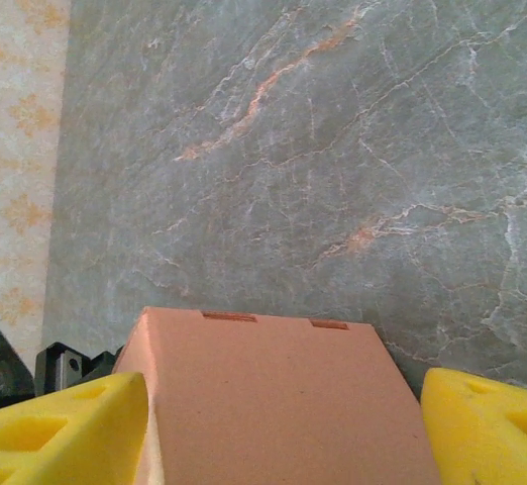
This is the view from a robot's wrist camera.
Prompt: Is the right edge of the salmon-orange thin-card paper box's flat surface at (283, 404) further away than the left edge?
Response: Yes

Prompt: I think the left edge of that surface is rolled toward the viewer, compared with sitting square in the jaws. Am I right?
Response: Yes

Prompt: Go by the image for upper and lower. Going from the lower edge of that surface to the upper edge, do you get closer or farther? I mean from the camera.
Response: Farther

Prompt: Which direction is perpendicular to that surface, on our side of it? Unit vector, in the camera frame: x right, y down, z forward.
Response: (0.47, -0.73, -0.50)

